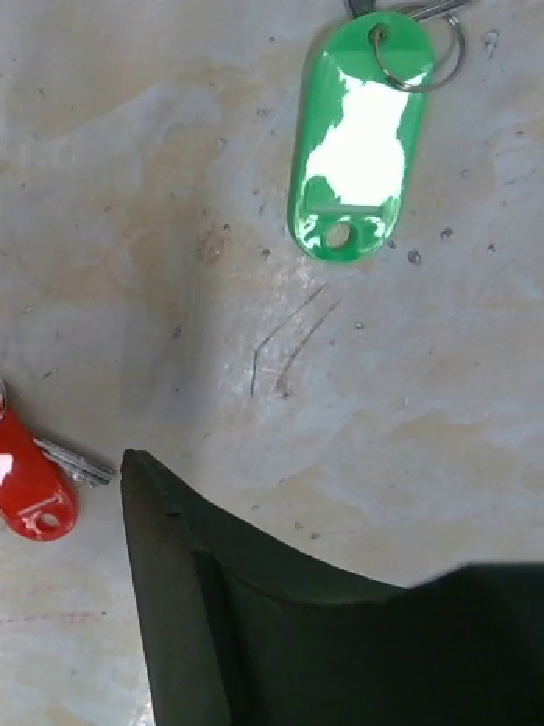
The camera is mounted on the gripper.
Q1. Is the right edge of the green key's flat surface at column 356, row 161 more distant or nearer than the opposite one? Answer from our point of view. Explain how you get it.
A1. Normal (right, down, forward): x=0.10, y=0.41, z=-0.91
Result: more distant

